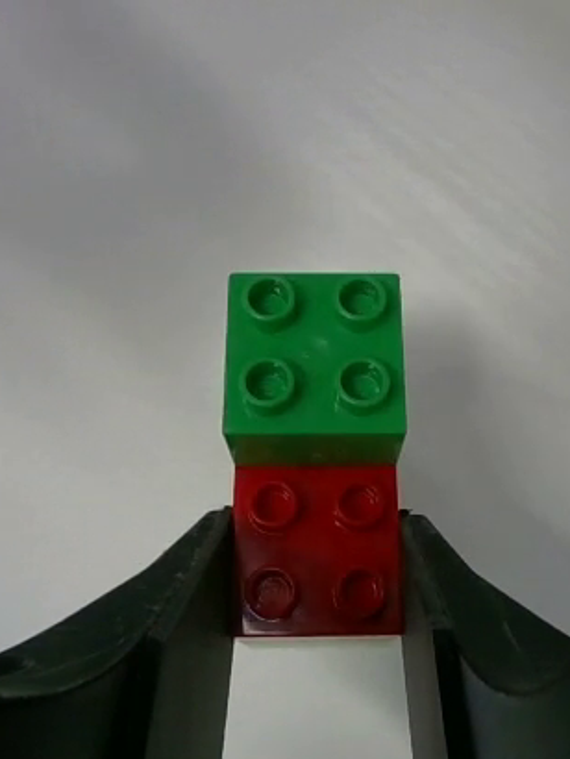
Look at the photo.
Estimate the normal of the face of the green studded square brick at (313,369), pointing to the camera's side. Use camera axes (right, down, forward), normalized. [-0.06, -0.40, -0.92]
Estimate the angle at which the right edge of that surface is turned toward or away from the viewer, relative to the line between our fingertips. 2 degrees away
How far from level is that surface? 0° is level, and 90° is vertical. 26 degrees
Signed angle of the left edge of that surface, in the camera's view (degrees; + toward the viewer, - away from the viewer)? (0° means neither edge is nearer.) -1
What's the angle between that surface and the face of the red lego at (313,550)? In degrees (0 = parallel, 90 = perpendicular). 6 degrees
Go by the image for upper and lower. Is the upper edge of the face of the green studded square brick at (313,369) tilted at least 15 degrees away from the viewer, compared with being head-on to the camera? Yes
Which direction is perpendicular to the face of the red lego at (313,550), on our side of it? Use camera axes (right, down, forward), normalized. [-0.08, -0.30, -0.95]
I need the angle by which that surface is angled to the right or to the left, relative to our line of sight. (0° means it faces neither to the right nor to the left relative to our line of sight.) 2 degrees left
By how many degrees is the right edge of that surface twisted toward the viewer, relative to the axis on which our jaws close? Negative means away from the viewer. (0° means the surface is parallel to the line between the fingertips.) -1
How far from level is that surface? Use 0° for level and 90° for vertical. 21 degrees
